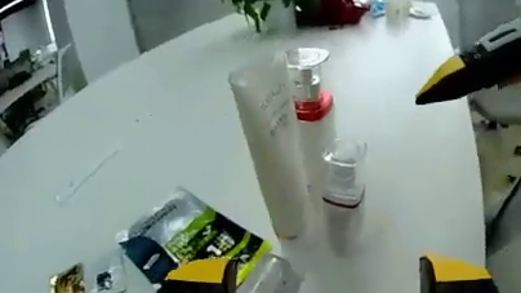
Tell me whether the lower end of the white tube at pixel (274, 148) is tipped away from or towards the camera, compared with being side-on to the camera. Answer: away
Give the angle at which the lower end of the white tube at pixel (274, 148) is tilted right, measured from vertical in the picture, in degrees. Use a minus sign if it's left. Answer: 12
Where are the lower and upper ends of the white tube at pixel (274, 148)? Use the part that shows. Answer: (295, 237) and (256, 58)
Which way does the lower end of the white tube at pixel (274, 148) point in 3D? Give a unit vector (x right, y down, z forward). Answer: x=0.20, y=0.81, z=0.55
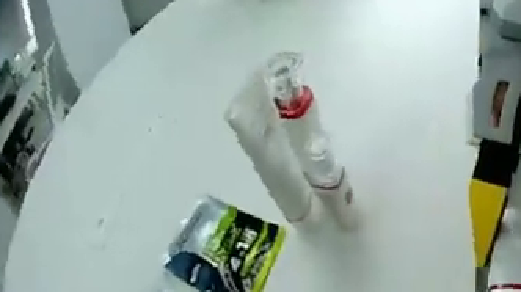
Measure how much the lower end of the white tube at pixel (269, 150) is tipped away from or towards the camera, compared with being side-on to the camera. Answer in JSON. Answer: {"direction": "away", "degrees": 40}
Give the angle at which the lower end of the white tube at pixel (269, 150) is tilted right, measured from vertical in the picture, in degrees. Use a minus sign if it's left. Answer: 25
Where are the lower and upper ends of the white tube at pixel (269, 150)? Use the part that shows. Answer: (305, 218) and (239, 79)
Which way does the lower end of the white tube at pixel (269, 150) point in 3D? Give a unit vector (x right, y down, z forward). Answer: x=0.38, y=0.71, z=0.59
